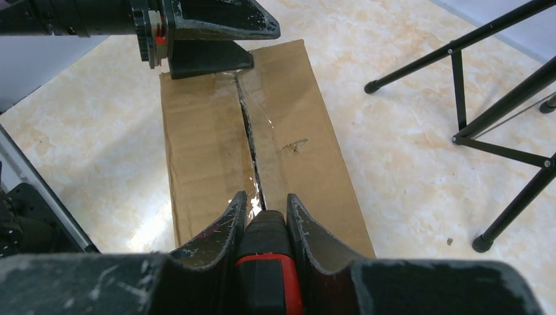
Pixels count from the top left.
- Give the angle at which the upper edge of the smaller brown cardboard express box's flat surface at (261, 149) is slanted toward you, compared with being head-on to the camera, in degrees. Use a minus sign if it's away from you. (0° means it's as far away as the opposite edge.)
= -21
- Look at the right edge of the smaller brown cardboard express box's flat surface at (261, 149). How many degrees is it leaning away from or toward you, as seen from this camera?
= Toward by 6°
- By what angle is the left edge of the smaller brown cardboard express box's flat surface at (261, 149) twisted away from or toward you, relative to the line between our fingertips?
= Away by 3°
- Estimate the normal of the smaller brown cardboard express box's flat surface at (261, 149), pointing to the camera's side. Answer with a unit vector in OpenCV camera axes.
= x=-0.05, y=-0.33, z=-0.94
